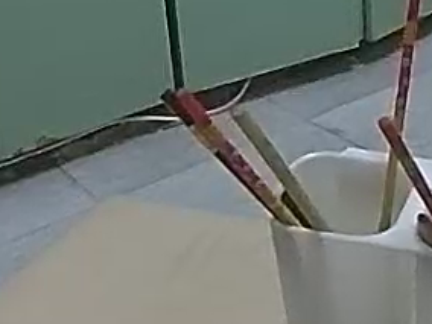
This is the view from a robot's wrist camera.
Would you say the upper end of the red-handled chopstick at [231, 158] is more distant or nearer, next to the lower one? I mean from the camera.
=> nearer
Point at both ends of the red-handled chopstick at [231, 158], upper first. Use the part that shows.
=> [171, 89] and [292, 227]
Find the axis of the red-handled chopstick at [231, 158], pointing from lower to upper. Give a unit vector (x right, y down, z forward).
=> x=-0.55, y=-0.61, z=-0.57
